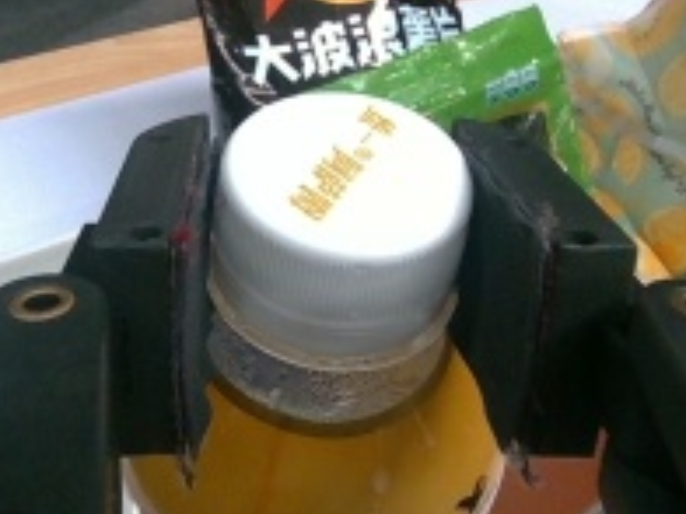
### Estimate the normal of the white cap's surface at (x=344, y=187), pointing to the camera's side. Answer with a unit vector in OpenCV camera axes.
x=0.12, y=-0.65, z=-0.75

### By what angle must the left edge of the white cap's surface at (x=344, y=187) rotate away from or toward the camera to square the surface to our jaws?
Turn it 2° away from the camera

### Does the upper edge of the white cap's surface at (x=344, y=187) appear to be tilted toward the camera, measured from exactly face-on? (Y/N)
N

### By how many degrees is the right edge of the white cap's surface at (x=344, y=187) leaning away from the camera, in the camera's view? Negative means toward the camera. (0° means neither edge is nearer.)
10

